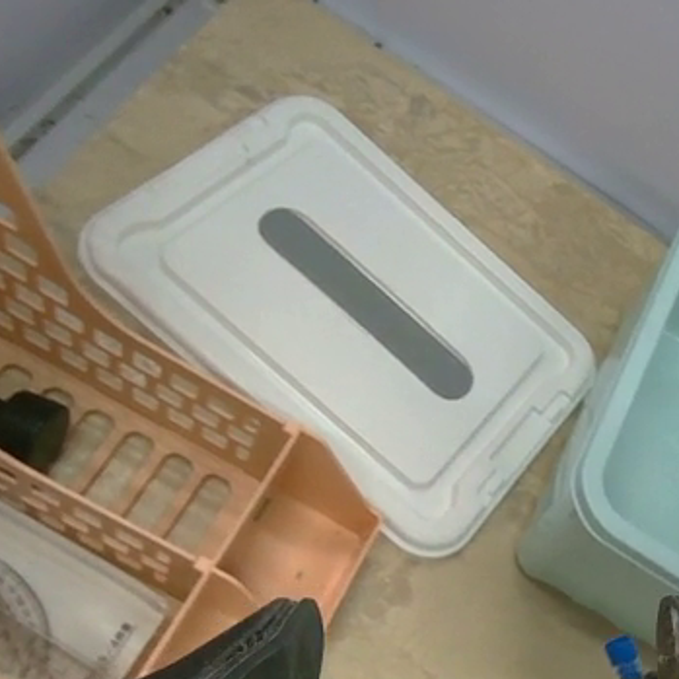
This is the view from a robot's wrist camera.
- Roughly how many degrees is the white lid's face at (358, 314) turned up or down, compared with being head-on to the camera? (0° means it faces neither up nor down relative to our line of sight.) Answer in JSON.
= {"direction": "up", "degrees": 31}
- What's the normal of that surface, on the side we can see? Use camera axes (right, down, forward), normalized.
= (0.24, -0.48, -0.84)
